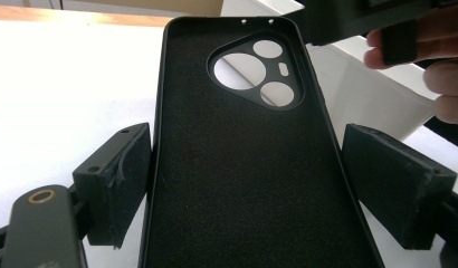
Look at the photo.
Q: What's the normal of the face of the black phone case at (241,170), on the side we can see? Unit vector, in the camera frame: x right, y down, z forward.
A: [0.07, -0.45, -0.89]
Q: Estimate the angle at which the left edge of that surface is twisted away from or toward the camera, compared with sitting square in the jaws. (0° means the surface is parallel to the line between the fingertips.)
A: 2° toward
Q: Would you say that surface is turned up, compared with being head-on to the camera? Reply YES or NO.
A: YES
